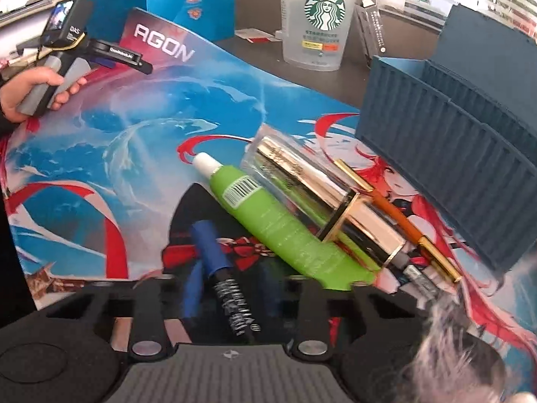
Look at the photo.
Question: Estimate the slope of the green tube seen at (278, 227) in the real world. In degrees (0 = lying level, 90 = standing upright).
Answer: 5 degrees.

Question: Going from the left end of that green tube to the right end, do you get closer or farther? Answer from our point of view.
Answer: Closer.

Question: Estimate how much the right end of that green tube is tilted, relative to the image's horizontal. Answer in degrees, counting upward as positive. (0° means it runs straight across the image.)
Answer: -40

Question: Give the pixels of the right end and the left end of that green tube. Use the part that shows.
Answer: (360, 296) and (194, 158)

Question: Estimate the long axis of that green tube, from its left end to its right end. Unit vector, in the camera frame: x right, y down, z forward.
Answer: [0.73, 0.58, -0.36]

